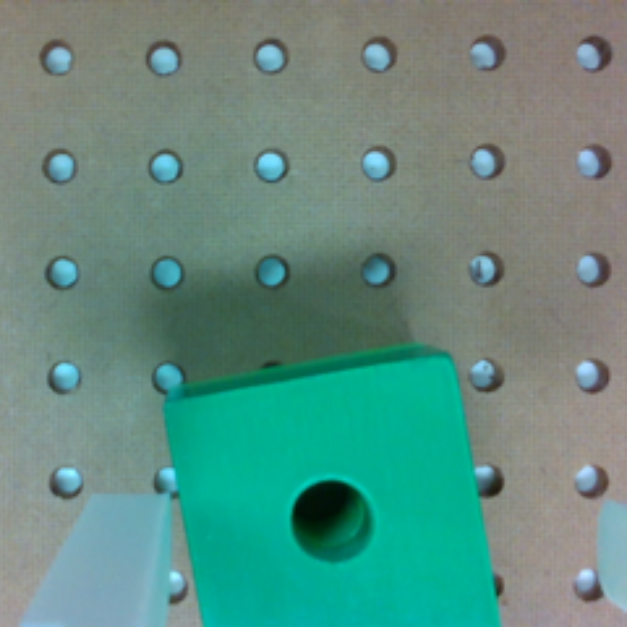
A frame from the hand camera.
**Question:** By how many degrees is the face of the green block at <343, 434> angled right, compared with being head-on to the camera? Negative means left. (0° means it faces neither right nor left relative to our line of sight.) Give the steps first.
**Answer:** Normal (right, down, forward): x=0.12, y=0.03, z=-0.99
Result: 9

